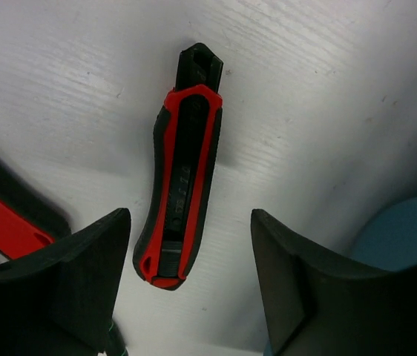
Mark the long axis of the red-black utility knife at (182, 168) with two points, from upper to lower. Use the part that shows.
(202, 43) and (164, 289)
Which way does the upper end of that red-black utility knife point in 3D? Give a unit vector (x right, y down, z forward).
x=0.18, y=-0.86, z=-0.48
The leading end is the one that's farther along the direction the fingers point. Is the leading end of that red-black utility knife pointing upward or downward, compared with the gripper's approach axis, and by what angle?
Up by 69 degrees
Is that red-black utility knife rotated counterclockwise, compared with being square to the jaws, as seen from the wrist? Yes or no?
No
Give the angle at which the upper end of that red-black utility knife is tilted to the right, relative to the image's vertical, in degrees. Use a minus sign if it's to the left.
9
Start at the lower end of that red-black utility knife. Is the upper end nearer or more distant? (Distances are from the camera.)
Nearer
